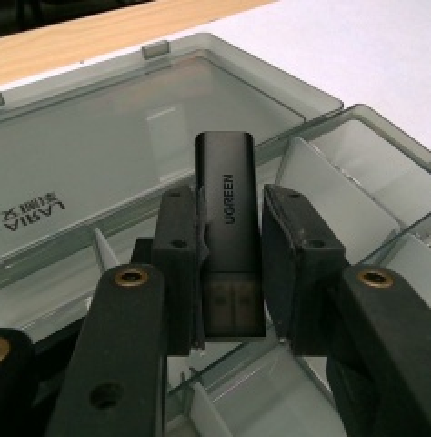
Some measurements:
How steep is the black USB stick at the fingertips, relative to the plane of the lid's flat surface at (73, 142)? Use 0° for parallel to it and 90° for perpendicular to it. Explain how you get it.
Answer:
Ends: upper (228, 132); lower (234, 339)
Axis, lower to upper (right, down, forward): x=-0.02, y=-0.95, z=0.32
Other normal: x=0.10, y=-0.61, z=-0.78
Result: 19 deg
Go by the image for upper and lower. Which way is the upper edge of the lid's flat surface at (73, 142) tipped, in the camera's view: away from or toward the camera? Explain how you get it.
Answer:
Normal (right, down, forward): x=0.10, y=-0.61, z=-0.78
Result: Away from the camera
